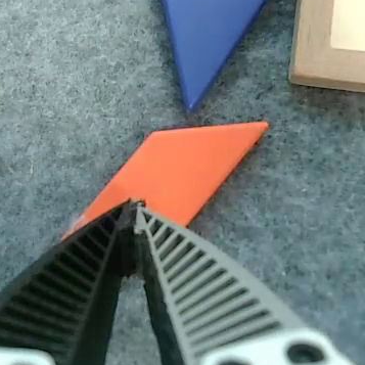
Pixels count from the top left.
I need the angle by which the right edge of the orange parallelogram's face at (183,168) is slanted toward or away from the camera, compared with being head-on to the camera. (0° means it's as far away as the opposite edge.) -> Toward by 3°
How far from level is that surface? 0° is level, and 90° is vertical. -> 0°
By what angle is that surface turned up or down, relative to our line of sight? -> Up by 7°
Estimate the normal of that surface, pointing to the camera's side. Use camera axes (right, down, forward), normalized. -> x=-0.05, y=-0.09, z=-0.99
